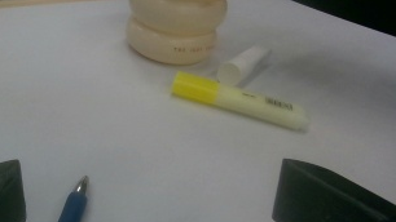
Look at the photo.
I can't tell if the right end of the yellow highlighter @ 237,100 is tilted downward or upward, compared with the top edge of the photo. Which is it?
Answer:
Down.
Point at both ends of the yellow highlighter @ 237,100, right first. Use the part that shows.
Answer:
309,122 and 173,82
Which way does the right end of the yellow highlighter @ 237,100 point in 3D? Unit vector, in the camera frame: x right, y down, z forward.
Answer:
x=0.95, y=0.31, z=0.03
